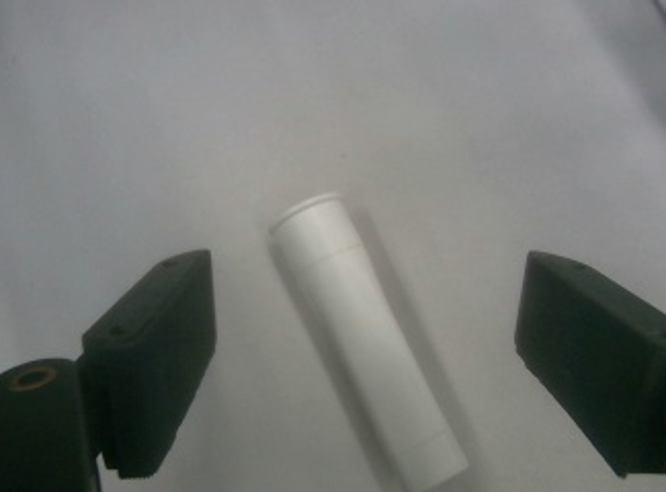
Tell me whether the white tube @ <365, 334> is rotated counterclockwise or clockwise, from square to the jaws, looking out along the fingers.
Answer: CCW
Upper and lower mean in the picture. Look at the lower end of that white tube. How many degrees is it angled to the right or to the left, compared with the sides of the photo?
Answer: right by 26°
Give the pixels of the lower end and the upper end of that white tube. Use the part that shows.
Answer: <437, 483> and <302, 202>
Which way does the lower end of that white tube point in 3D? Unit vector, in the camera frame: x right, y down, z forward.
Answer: [0.43, 0.89, -0.13]
